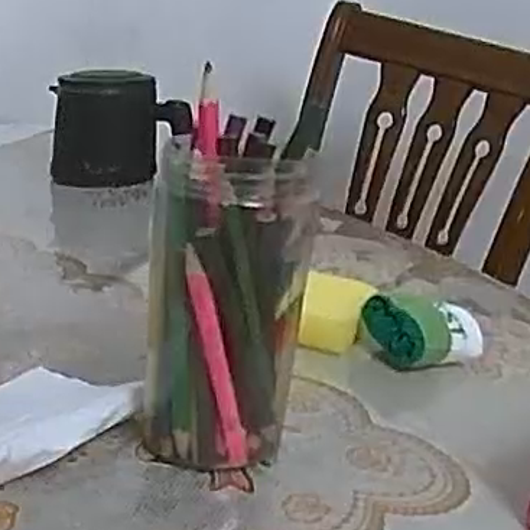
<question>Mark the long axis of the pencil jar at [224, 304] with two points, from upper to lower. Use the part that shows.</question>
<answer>[242, 142] and [208, 469]</answer>
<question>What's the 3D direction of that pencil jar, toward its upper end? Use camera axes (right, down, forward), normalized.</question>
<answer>x=0.11, y=-0.95, z=-0.29</answer>
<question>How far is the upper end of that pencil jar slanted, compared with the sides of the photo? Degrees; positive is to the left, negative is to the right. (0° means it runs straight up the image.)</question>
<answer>-6</answer>
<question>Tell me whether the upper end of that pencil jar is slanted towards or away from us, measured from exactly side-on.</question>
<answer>Towards us.</answer>
